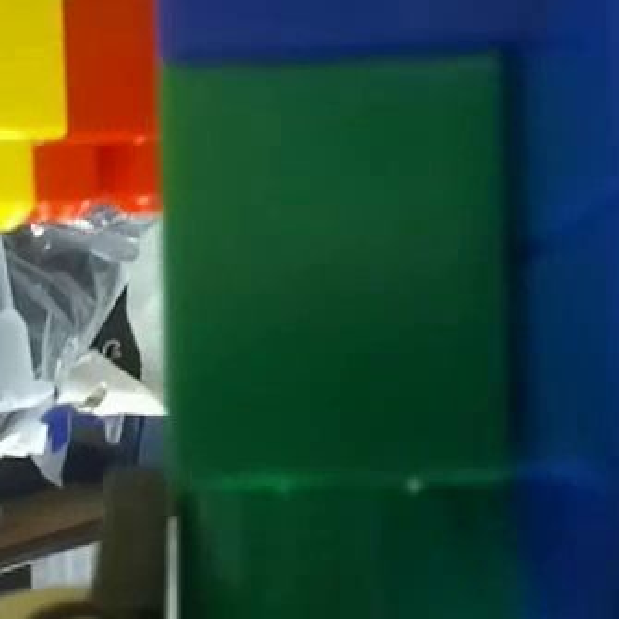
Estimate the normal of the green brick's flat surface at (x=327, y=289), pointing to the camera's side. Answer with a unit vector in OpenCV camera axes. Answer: x=-0.08, y=0.06, z=-0.99
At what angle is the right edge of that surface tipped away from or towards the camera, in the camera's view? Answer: Towards the camera by 4 deg.
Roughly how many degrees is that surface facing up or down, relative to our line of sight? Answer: Down by 3 deg.
